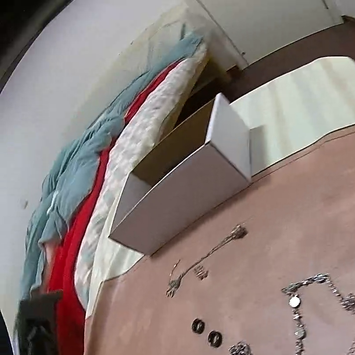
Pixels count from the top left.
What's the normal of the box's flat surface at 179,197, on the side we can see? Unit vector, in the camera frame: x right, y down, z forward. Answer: [-0.10, 0.64, -0.76]
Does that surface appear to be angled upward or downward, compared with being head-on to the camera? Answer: down
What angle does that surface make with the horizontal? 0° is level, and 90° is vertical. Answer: 89 deg
